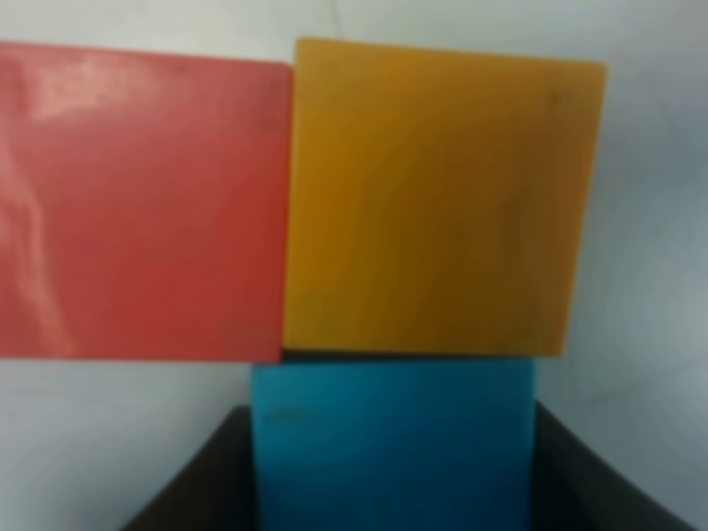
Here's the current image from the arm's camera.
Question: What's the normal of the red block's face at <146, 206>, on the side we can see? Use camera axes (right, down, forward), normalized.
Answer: (0.03, 0.18, -0.98)

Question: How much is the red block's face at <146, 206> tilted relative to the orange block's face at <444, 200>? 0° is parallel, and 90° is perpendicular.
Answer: 1°

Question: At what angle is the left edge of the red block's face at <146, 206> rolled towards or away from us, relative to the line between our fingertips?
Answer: 0°

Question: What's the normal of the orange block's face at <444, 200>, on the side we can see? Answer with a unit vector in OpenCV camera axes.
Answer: (0.05, 0.18, -0.98)

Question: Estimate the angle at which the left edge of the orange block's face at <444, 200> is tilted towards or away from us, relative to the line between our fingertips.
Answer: 1° towards

